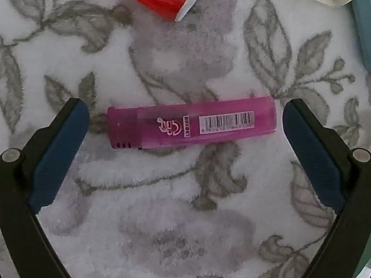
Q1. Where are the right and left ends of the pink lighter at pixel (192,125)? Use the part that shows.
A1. (276,113) and (107,130)

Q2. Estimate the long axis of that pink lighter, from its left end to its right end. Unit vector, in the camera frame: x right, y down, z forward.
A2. (0.99, -0.10, 0.07)

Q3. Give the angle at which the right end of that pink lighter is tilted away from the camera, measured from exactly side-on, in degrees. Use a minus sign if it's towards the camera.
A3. 7

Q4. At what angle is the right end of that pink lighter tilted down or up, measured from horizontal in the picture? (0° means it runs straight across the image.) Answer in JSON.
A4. {"direction": "up", "degrees": 6}

